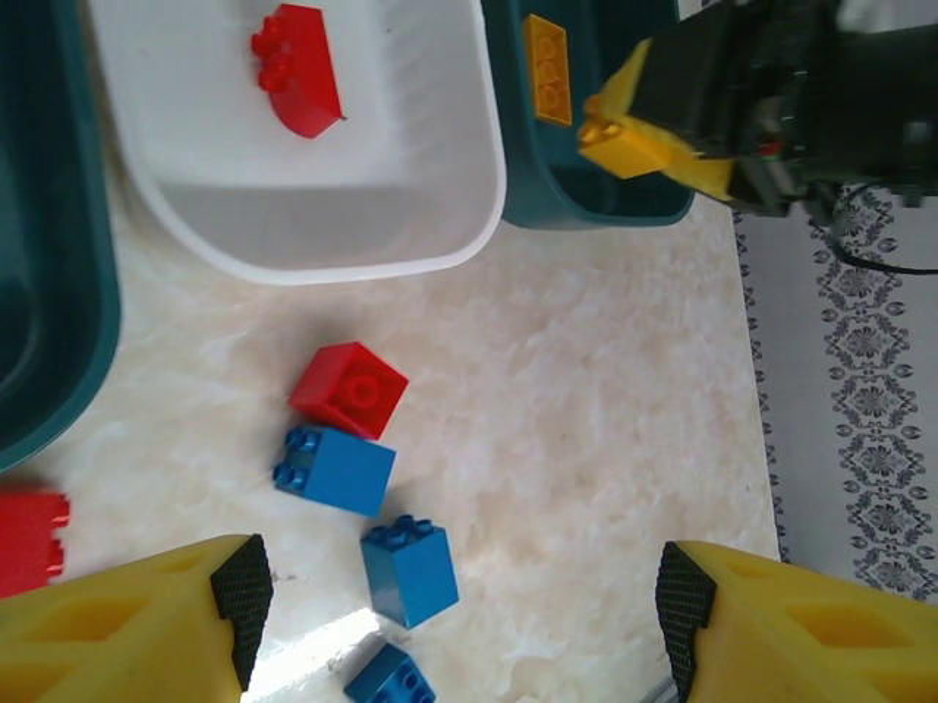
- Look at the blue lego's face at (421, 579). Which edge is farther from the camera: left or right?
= Right.
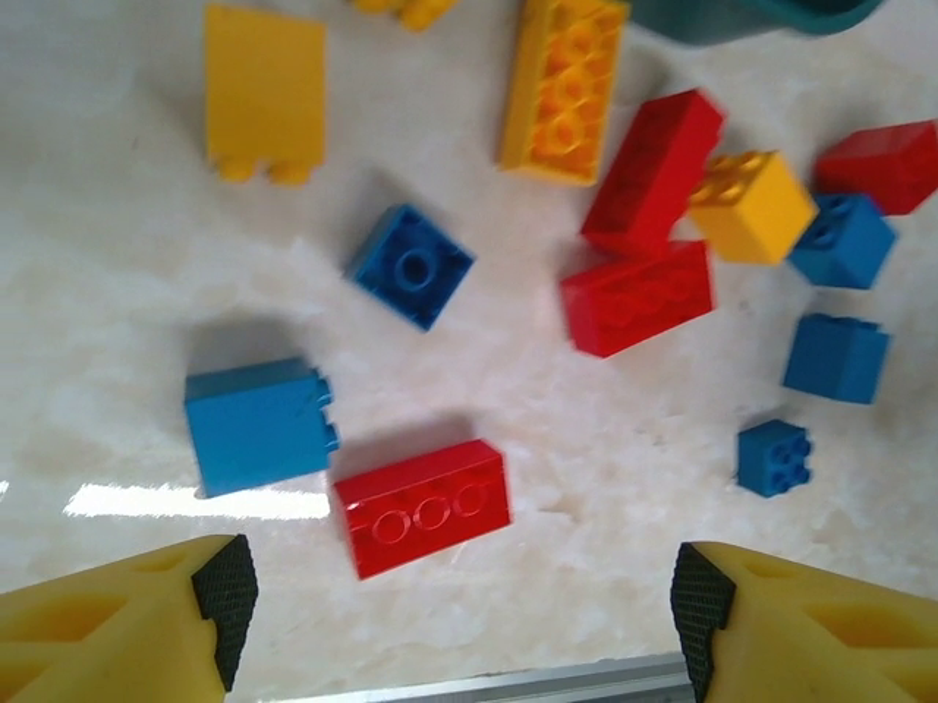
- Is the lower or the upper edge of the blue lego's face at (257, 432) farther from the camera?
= Lower.
